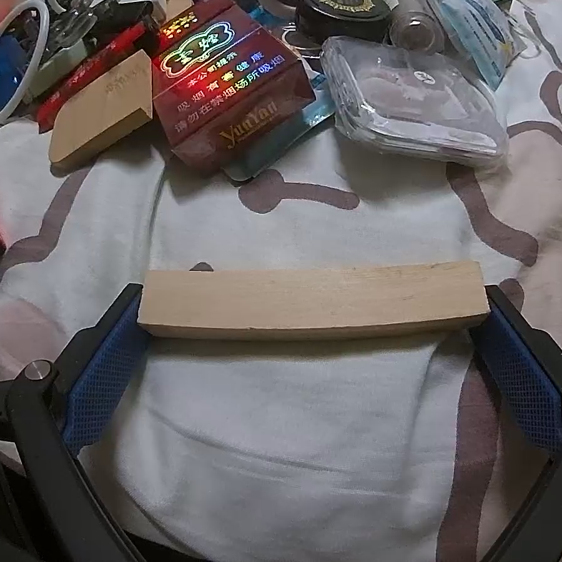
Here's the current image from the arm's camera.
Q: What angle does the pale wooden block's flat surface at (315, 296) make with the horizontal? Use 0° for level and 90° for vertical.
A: 3 degrees.
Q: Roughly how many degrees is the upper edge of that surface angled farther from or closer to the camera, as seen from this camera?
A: 24 degrees farther.
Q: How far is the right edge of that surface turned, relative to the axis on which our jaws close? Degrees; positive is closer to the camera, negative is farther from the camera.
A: 1
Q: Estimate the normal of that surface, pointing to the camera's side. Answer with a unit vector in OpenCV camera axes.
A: x=-0.08, y=-0.44, z=-0.89
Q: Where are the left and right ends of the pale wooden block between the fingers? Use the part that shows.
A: (138, 305) and (487, 290)
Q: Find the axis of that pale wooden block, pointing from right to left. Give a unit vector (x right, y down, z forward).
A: x=-1.00, y=0.03, z=0.08
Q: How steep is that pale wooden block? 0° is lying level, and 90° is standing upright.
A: 3 degrees.
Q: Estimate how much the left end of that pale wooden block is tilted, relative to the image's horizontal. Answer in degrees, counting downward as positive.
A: 2
